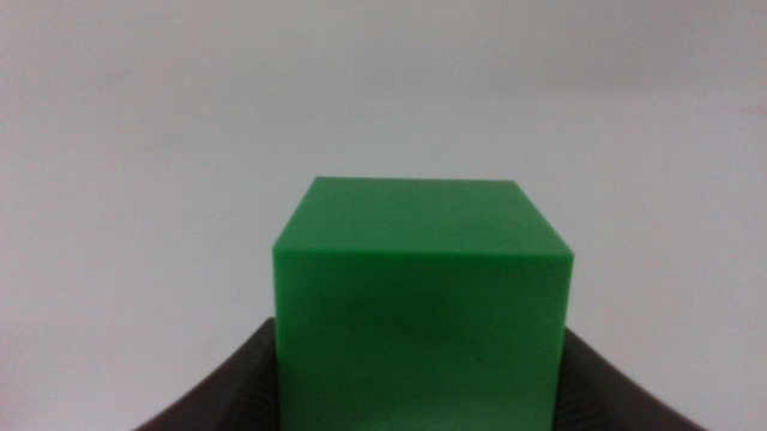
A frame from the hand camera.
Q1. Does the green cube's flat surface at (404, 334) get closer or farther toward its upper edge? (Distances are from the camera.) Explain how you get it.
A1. Normal (right, down, forward): x=0.00, y=0.23, z=-0.97
Result: closer

